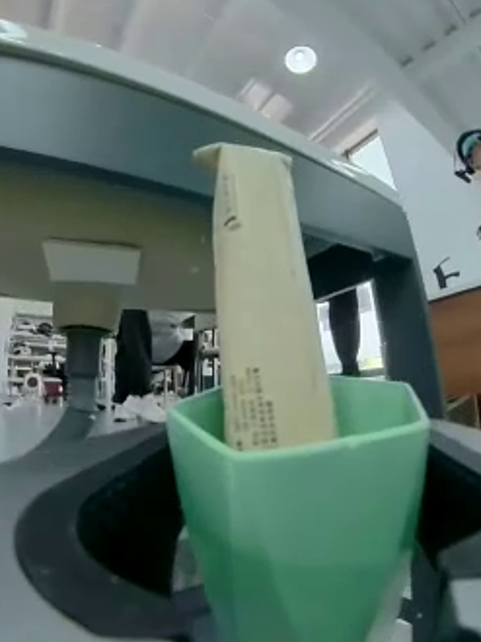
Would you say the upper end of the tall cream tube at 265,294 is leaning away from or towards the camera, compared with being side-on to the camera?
Away from the camera
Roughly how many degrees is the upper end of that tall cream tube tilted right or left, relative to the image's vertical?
Left by 6 degrees
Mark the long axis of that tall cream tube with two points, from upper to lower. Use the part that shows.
250,141 and 285,448
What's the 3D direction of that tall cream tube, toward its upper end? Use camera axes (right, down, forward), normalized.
x=-0.08, y=-0.95, z=0.30
